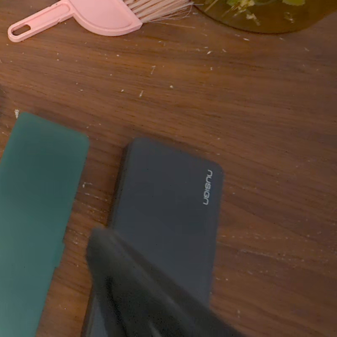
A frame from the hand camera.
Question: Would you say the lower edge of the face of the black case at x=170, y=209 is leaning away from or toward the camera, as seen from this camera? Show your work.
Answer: Normal (right, down, forward): x=0.40, y=-0.25, z=-0.88
Result: toward

